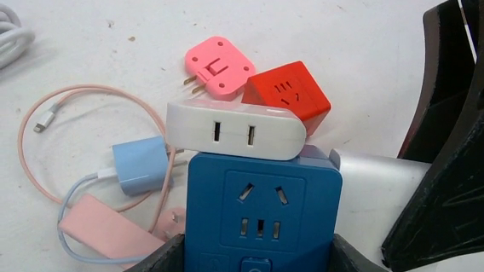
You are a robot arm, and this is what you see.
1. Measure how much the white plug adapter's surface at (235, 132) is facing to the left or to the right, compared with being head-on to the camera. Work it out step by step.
Normal (right, down, forward): [0.02, 0.25, -0.97]
Result: 0°
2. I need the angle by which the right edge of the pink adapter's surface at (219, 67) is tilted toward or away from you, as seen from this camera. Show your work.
Normal (right, down, forward): [0.16, -0.46, -0.87]
Result: away from me by 8°
